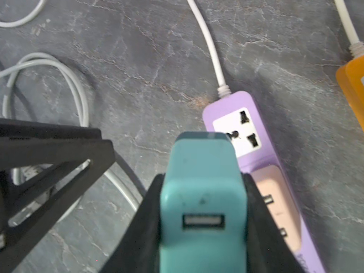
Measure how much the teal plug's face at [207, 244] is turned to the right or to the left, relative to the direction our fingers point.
0 degrees
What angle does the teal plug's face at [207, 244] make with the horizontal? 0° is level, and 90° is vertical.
25 degrees
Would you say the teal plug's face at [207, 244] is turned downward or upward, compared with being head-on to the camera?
downward
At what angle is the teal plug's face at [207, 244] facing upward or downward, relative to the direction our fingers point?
upward by 23 degrees
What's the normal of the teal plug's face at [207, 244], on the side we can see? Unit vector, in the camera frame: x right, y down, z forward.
[-0.06, 0.37, -0.93]
